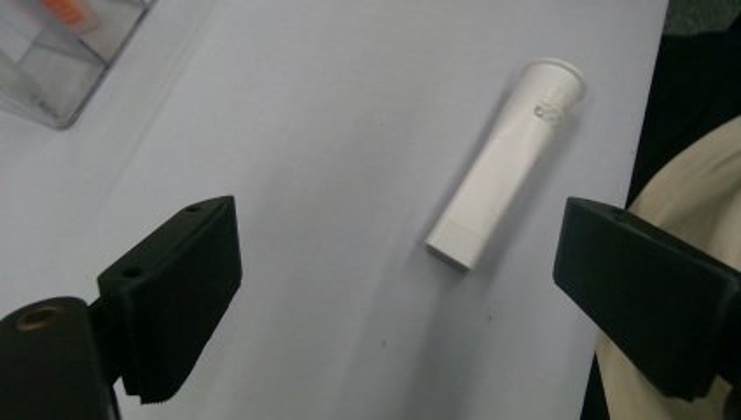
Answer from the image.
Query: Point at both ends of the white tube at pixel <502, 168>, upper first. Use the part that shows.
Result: <566, 62> and <445, 259>
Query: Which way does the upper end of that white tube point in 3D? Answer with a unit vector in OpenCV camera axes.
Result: x=0.54, y=-0.84, z=0.07
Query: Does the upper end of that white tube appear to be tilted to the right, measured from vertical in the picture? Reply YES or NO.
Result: YES
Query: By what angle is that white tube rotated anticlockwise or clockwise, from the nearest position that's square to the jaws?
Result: clockwise by 35 deg
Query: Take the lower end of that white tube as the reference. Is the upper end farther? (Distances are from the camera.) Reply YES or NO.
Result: YES
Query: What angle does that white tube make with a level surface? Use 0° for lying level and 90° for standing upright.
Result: 6 deg
